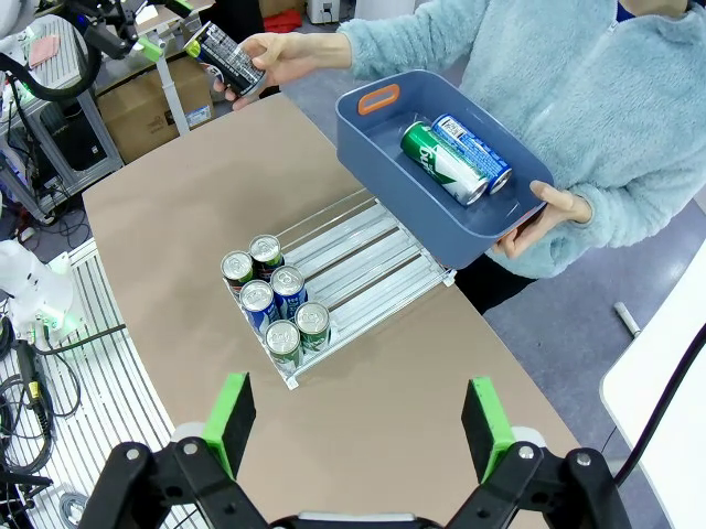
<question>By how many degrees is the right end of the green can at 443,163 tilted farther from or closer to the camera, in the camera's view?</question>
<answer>16 degrees closer</answer>
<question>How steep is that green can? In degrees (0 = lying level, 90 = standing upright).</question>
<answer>3 degrees</answer>
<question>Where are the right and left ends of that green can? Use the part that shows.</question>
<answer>479,197 and 406,130</answer>
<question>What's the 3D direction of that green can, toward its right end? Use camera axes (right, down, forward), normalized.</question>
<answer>(0.65, 0.72, -0.24)</answer>
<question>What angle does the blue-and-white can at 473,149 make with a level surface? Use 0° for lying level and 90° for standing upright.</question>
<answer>2 degrees</answer>
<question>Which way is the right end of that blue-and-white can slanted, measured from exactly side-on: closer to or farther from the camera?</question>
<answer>Closer</answer>
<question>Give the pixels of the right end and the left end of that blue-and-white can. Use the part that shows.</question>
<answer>508,181 and 437,119</answer>
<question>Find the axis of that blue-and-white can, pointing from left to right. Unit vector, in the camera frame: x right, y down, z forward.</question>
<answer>(0.66, 0.71, -0.26)</answer>
